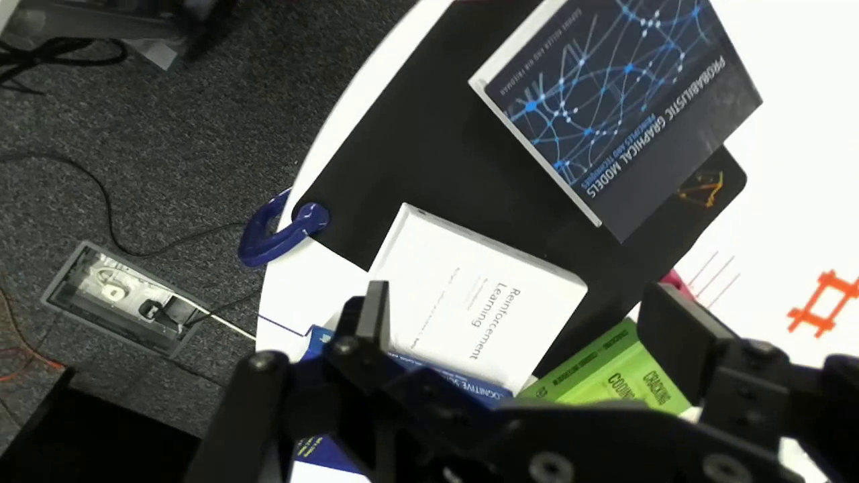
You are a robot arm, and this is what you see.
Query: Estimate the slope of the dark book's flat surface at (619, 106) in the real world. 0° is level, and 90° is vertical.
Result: 2°
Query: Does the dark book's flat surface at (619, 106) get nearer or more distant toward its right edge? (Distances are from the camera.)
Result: More distant
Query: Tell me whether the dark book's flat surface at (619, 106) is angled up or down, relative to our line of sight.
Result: Down
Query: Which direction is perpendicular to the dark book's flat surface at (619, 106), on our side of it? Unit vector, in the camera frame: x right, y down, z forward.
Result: (0.25, 0.35, -0.90)
